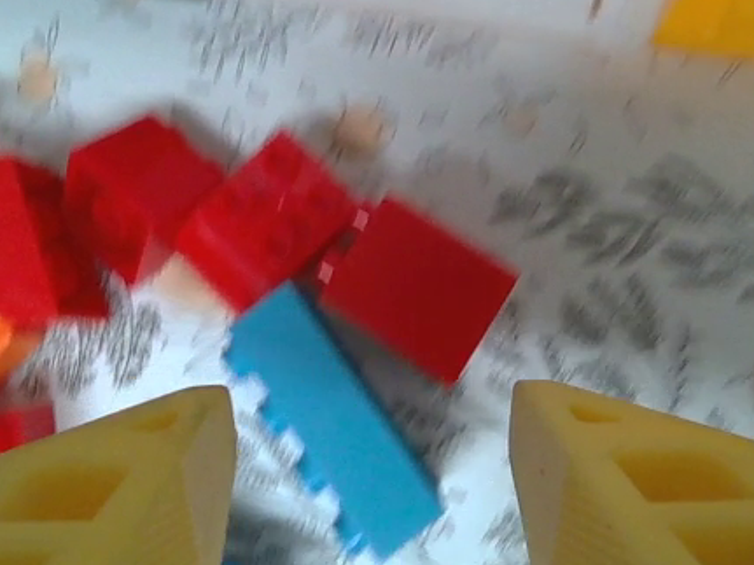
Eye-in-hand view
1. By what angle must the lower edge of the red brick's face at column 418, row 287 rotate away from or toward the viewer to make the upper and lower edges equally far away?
turn it away from the viewer by 4 degrees
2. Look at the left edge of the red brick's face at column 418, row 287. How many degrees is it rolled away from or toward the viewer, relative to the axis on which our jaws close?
away by 3 degrees
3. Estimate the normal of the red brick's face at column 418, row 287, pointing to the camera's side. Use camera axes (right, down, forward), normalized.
[-0.04, -0.07, -1.00]
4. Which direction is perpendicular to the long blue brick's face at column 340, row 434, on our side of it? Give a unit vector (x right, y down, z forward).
[-0.04, -0.07, -1.00]
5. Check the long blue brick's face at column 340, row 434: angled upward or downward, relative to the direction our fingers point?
up
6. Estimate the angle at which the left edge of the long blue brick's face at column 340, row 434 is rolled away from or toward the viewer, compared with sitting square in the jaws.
away by 3 degrees
